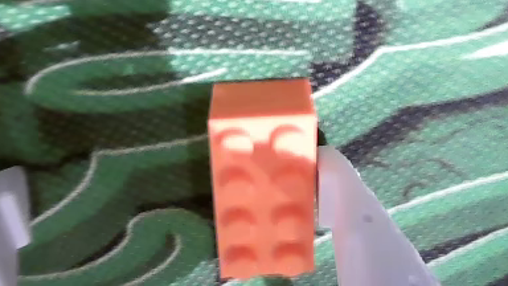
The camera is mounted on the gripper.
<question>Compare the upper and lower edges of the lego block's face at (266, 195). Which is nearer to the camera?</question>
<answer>The upper edge.</answer>
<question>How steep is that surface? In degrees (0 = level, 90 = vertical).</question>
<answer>1 degree.</answer>
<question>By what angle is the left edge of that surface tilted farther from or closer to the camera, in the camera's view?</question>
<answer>5 degrees closer to the camera.</answer>
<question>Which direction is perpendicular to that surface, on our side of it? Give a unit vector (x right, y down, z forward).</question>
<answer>[0.04, 0.60, -0.80]</answer>
